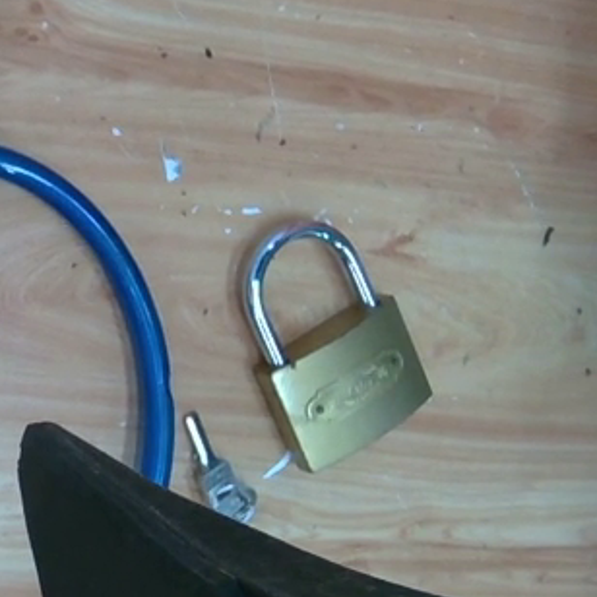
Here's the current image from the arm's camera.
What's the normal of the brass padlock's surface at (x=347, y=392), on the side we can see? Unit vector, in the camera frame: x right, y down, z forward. (0.64, 0.10, -0.76)
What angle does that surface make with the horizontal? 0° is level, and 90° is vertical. 1°
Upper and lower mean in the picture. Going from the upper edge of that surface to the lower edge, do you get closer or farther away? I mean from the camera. farther away
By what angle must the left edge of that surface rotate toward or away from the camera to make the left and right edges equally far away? turn it away from the camera by 43°
